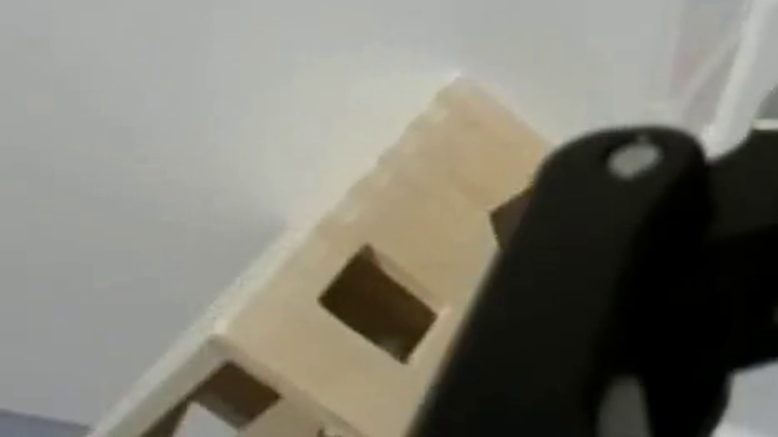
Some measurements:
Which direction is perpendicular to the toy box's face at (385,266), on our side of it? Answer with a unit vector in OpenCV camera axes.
(0.42, -0.45, -0.79)
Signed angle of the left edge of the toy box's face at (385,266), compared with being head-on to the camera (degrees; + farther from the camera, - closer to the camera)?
-27
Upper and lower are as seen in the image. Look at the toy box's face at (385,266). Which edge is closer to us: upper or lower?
Lower
